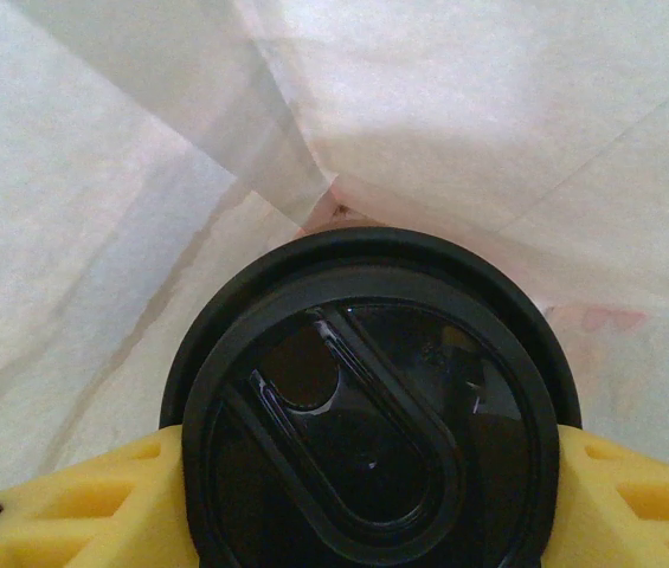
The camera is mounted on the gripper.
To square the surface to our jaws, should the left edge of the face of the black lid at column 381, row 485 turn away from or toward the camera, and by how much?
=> Turn it away from the camera by 1°.
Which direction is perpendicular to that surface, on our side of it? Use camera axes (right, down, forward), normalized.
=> (-0.07, -0.05, -1.00)
